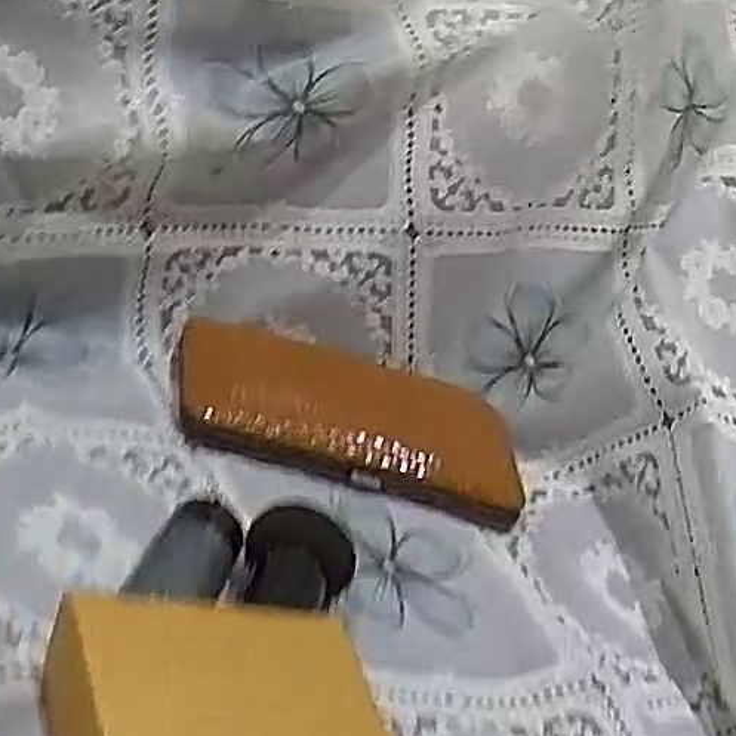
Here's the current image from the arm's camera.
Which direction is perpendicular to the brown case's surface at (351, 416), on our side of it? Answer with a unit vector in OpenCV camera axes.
[0.34, -0.75, -0.57]

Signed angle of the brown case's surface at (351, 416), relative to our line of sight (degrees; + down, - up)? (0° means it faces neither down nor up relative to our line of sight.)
-50

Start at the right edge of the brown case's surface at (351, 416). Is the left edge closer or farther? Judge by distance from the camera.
Closer

